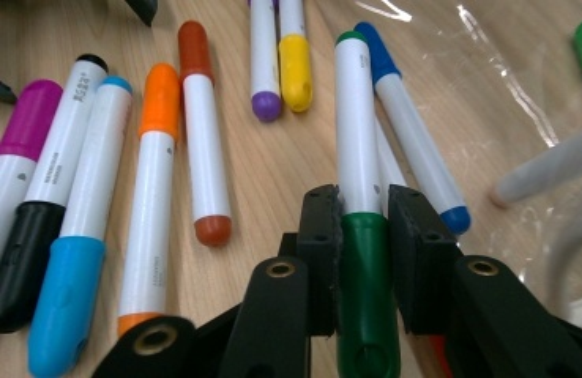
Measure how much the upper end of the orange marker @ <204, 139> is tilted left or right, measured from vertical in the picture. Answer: Left by 7°.
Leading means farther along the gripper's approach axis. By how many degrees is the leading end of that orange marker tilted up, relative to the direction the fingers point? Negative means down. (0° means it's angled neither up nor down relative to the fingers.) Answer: 46
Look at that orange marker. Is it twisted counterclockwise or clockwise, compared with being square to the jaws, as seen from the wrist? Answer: Counterclockwise.
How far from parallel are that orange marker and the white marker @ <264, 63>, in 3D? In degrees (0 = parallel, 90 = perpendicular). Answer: 9°.
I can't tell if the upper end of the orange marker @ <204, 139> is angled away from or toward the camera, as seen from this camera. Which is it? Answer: Away from the camera.
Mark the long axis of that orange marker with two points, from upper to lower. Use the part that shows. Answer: <189, 21> and <217, 245>
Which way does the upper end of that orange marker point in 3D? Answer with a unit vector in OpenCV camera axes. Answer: [-0.21, -0.86, 0.46]
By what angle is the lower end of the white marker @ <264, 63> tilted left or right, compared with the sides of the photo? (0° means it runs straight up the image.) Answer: Right by 2°.
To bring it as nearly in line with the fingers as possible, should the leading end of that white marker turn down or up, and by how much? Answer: Turn it down by 45°.
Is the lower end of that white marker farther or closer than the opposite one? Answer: Closer.
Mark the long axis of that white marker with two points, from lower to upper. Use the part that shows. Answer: <266, 120> and <262, 0>
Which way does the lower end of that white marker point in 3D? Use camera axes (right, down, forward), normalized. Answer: [0.06, 0.88, -0.47]
